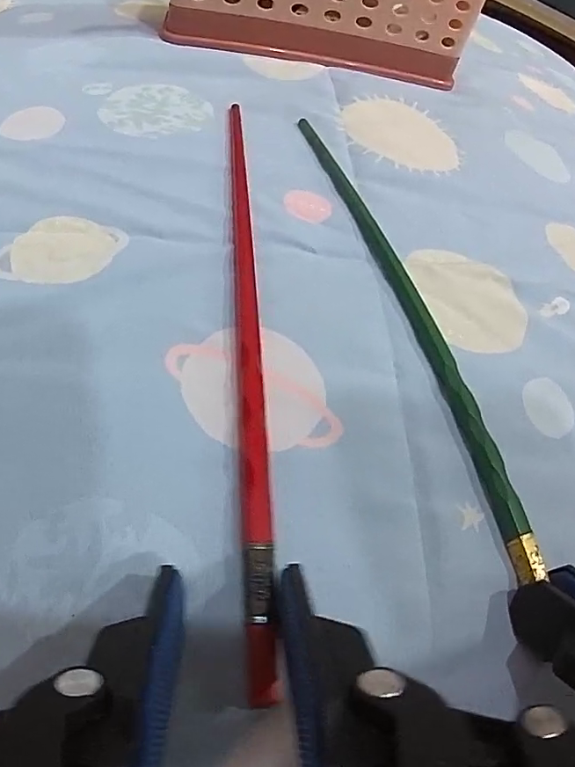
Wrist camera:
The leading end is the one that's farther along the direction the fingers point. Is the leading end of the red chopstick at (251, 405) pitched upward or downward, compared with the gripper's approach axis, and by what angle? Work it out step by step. Ends: upper (234, 104); lower (262, 707)
Axis, lower to upper (right, down, forward): (-0.07, -0.85, 0.51)
Fingers: (-0.12, -0.17, 0.98)
Result: 49° up
